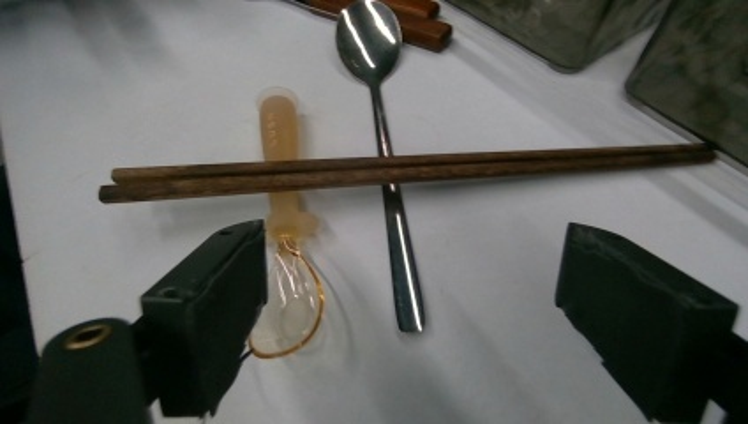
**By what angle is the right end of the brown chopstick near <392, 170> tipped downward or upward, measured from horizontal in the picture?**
Up by 3 degrees.

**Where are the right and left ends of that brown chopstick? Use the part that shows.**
<713, 151> and <98, 188>

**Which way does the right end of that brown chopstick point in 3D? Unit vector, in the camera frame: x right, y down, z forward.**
x=1.00, y=-0.06, z=0.03

